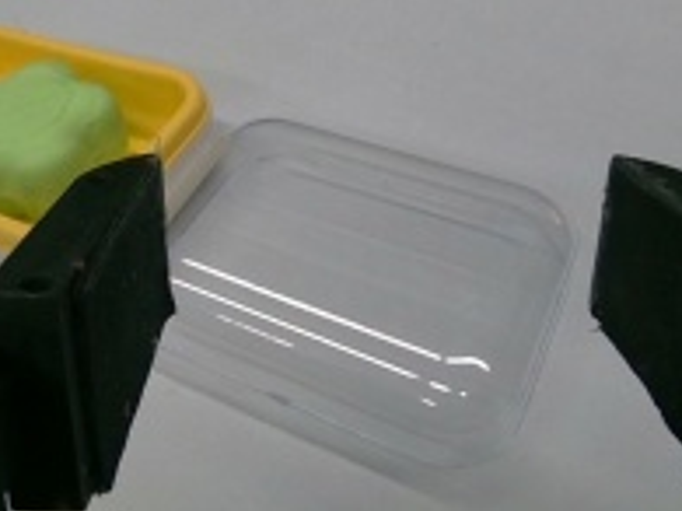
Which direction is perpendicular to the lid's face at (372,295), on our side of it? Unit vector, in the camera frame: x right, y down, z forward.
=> (-0.06, -0.62, -0.78)
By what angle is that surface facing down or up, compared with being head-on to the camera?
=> up by 35 deg
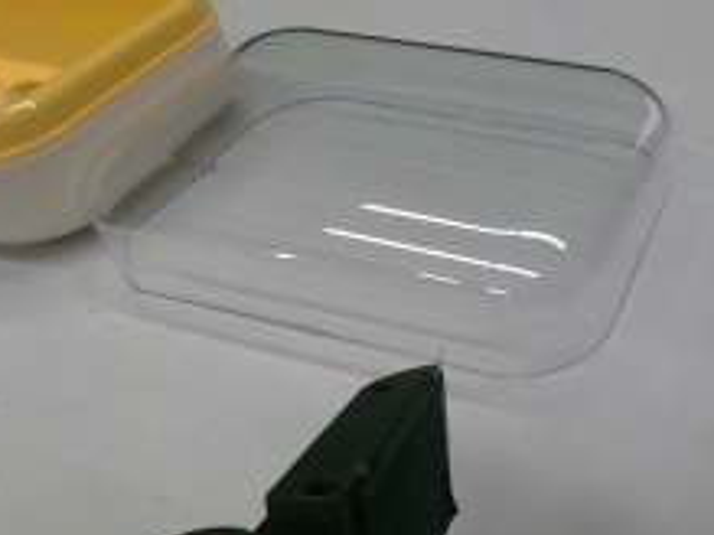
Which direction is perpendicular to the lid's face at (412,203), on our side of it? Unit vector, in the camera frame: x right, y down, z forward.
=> (-0.23, -0.74, -0.63)
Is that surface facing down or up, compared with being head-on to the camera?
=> up
